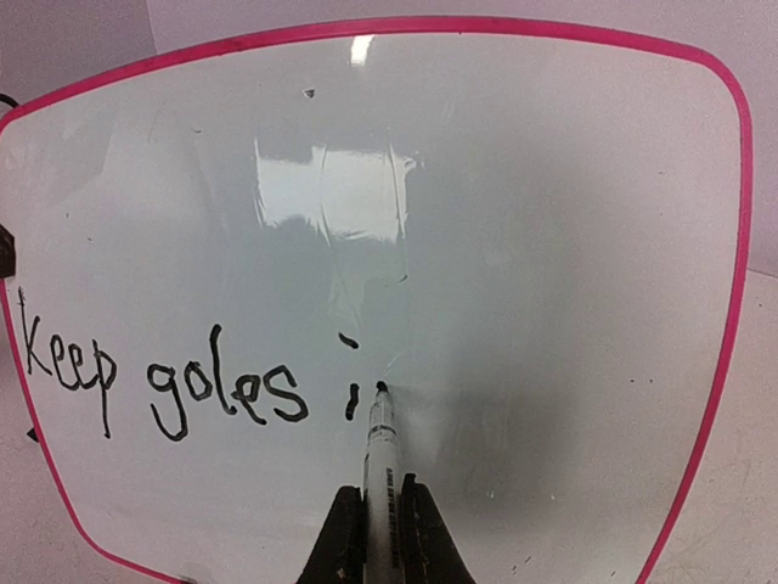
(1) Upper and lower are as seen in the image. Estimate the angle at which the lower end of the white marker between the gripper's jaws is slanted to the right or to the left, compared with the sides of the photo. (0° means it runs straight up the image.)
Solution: 0 degrees
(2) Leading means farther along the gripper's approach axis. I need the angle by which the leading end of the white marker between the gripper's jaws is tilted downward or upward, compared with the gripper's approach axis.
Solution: down by 14 degrees
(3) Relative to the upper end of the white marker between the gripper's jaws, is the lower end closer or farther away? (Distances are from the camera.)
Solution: closer
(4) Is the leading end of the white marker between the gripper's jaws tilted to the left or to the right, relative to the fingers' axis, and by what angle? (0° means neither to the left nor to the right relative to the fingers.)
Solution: 0 degrees
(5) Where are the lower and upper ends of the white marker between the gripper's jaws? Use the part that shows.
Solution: (x=382, y=583) and (x=382, y=382)
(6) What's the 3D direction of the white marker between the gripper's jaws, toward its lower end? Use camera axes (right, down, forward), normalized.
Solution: x=0.02, y=0.21, z=-0.98
